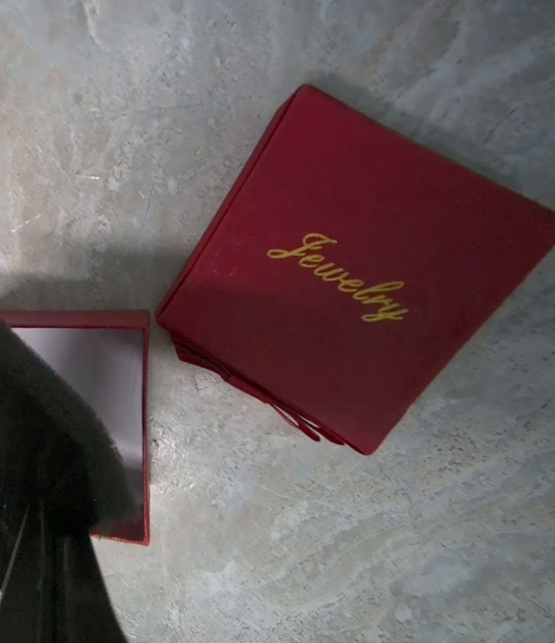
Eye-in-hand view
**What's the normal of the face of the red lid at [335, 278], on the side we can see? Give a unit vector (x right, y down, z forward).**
x=0.31, y=0.15, z=-0.94

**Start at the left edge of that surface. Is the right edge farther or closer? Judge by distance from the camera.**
Farther

